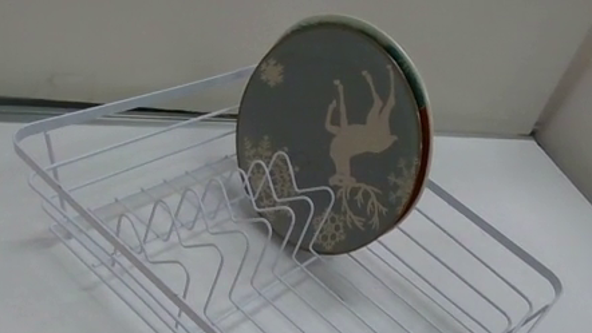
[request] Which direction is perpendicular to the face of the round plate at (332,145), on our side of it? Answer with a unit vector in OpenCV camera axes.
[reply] (-0.57, 0.12, -0.81)
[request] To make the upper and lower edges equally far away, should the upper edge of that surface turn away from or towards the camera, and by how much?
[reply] turn it 5 degrees away from the camera
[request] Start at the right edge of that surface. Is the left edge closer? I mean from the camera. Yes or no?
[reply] no
